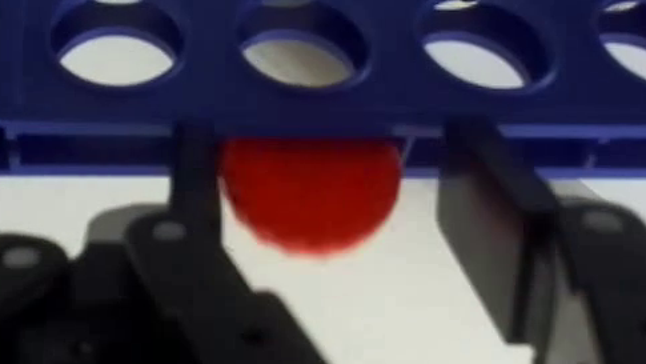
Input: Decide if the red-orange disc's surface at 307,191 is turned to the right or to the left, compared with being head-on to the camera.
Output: Right
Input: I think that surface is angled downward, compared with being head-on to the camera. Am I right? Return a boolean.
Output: False
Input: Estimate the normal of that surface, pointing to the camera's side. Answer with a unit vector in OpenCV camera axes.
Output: (0.19, -0.56, -0.81)
